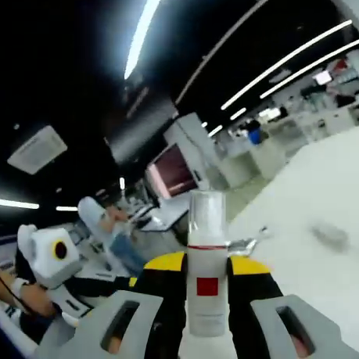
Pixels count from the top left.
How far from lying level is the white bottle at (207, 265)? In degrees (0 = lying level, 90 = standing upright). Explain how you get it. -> Ends: upper (206, 191); lower (208, 336)
Axis, lower to upper (right, down, forward): x=0.04, y=-0.97, z=0.25
Up: x=-0.52, y=-0.85, z=-0.01
Result: 53 deg.
